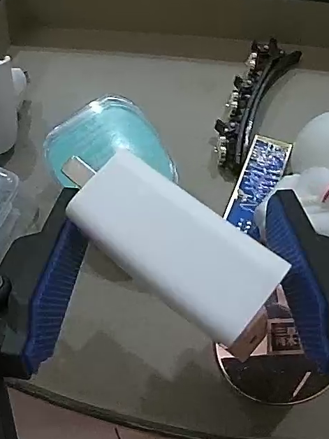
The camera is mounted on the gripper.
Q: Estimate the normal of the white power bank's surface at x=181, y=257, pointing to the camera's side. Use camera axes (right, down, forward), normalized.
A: (-0.16, -0.22, -0.96)
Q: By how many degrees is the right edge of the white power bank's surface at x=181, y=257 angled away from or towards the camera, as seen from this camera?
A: 7 degrees towards the camera
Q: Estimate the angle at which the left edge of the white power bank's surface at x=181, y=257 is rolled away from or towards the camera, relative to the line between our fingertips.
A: 8 degrees away from the camera
